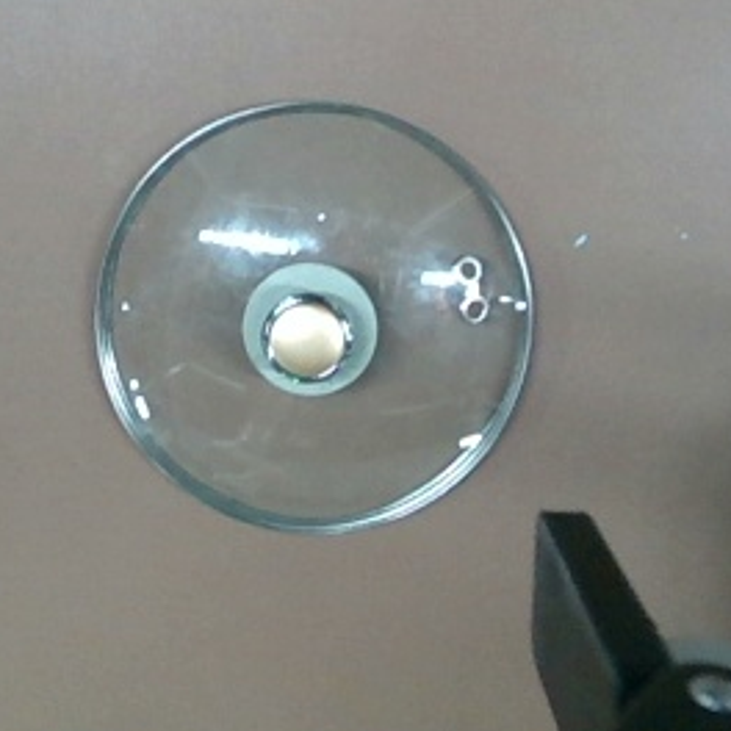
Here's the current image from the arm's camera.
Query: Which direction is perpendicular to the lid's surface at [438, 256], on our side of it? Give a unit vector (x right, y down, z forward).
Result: x=0.01, y=0.23, z=-0.97
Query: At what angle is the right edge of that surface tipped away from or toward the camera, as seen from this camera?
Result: 4° away from the camera
